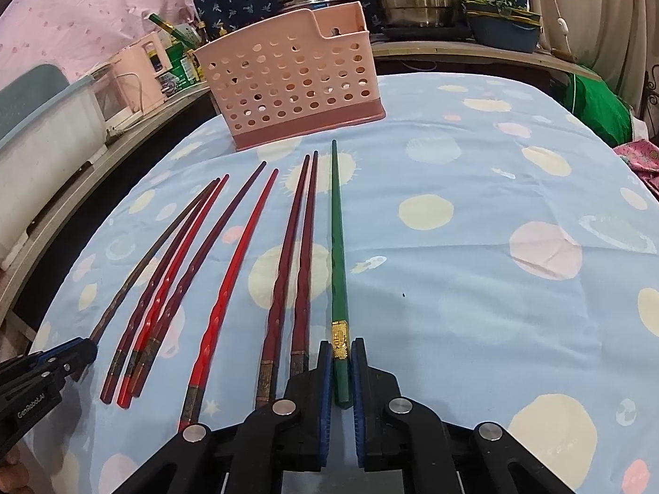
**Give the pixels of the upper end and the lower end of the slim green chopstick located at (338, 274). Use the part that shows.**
(334, 140) and (343, 408)

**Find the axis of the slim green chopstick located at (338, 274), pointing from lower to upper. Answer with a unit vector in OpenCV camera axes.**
[0.00, -0.70, 0.72]

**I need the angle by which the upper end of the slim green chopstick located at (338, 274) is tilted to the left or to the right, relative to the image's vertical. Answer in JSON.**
{"direction": "left", "degrees": 2}

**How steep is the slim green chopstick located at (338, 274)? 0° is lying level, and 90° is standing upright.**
1 deg

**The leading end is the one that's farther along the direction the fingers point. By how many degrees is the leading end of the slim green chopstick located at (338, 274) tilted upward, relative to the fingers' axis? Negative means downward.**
36

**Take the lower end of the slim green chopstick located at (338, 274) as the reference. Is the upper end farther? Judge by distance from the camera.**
Yes

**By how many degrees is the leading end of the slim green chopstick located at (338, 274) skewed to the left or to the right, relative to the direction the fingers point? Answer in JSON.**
{"direction": "left", "degrees": 3}

